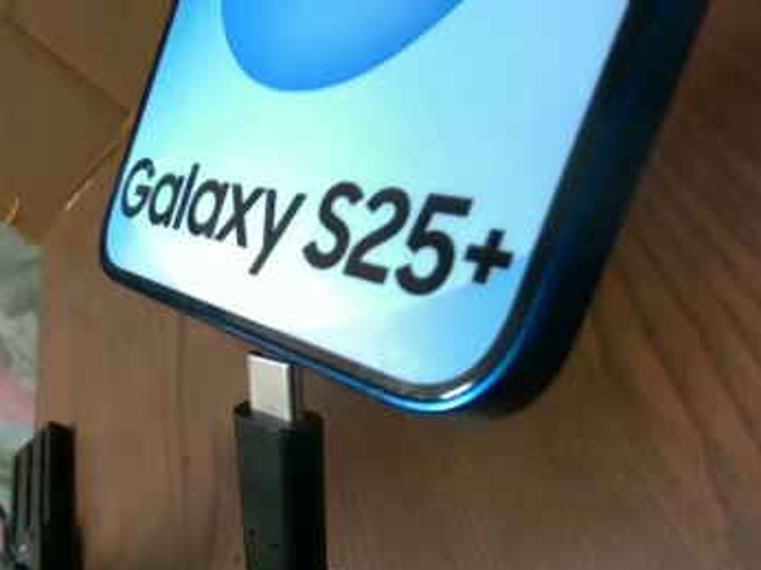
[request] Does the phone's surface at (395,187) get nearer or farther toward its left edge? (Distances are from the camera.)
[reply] Farther
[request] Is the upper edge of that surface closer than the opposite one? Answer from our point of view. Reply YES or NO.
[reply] NO
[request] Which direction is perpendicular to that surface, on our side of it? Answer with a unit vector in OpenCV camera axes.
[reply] [-0.57, -0.31, -0.76]
